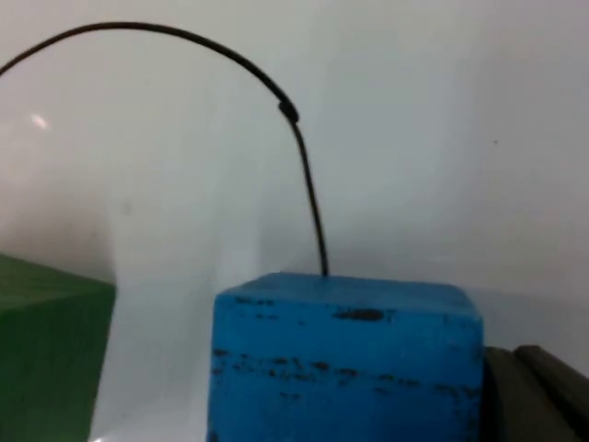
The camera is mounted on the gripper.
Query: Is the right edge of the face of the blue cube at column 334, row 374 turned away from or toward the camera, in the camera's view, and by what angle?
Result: toward by 8 degrees
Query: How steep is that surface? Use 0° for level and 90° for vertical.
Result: 2 degrees
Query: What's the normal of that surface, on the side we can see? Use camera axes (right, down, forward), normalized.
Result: x=-0.20, y=-0.09, z=-0.98
